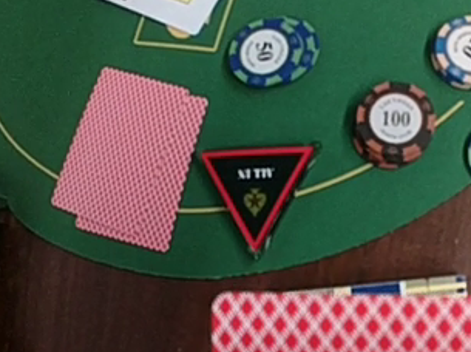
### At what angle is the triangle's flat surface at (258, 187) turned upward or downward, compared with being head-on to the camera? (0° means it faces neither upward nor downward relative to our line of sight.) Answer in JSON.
{"direction": "up", "degrees": 9}

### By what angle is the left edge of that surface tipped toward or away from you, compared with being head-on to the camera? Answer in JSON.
{"direction": "away", "degrees": 13}

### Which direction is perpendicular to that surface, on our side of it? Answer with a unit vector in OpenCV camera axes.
(-0.27, -0.17, -0.95)

